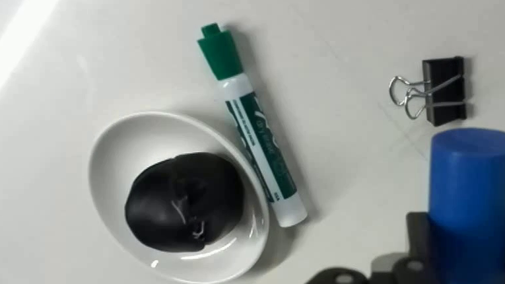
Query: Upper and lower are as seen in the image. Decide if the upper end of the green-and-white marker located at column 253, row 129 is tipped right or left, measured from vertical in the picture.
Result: left
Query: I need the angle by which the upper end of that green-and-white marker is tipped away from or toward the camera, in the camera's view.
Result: toward the camera by 8 degrees
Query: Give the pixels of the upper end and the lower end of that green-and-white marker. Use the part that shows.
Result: column 208, row 25 and column 295, row 224
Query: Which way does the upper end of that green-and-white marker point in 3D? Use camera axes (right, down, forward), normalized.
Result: x=-0.38, y=-0.91, z=-0.15
